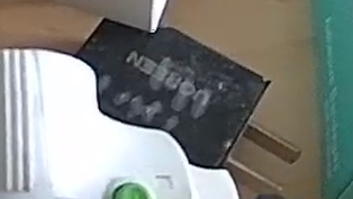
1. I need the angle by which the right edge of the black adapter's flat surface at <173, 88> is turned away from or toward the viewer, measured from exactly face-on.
Away by 15°
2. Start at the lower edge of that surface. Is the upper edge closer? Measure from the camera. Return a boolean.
False
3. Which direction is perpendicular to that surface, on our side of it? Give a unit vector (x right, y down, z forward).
[0.23, -0.51, -0.83]
